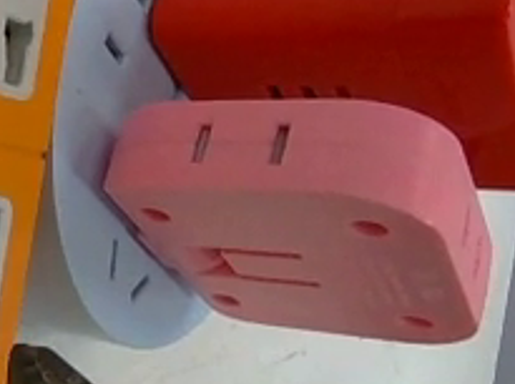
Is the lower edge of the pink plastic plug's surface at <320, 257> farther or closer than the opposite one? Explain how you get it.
Normal (right, down, forward): [-0.18, 0.89, -0.43]
Result: farther
